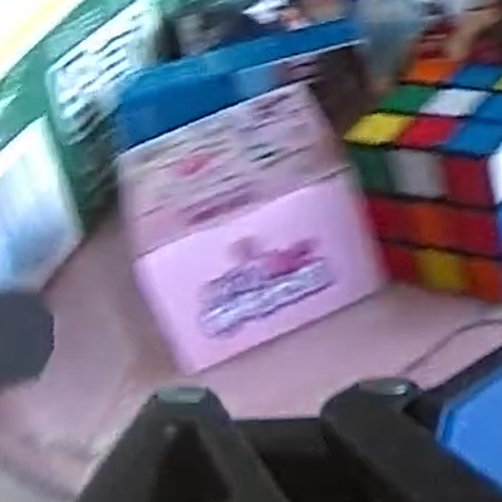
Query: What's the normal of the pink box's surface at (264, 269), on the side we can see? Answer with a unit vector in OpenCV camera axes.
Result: x=0.20, y=0.44, z=-0.87
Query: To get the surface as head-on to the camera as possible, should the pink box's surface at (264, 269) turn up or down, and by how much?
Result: turn it 28° up
